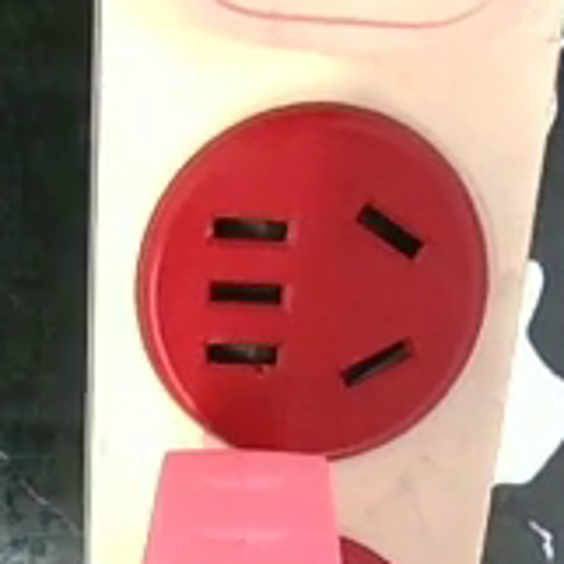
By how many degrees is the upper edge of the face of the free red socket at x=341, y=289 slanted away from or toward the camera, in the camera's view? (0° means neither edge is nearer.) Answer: toward by 15 degrees
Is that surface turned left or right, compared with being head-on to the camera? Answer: right
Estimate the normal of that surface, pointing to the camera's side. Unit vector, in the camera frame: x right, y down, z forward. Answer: (0.11, 0.25, -0.96)
